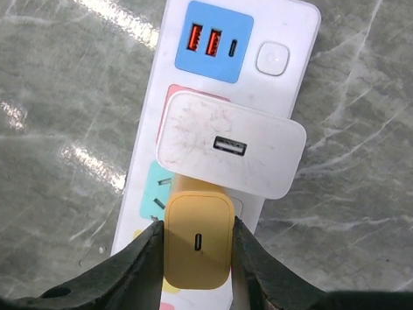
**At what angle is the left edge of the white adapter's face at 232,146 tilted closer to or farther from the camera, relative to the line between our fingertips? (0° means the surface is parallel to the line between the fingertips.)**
Farther from the camera by 2°.

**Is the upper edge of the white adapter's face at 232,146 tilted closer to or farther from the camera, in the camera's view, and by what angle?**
Closer to the camera by 7°.

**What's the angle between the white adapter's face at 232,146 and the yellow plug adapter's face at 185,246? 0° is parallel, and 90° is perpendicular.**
4°.

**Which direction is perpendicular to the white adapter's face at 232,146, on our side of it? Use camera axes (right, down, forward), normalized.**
x=-0.06, y=0.15, z=-0.99

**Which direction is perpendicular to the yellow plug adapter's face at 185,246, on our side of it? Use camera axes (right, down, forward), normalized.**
x=0.01, y=0.11, z=-0.99

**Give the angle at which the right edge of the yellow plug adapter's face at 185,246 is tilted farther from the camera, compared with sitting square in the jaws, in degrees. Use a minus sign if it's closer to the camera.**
2

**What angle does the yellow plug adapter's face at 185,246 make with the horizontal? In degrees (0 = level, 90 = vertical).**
4°.

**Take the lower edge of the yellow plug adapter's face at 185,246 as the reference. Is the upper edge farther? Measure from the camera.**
No.

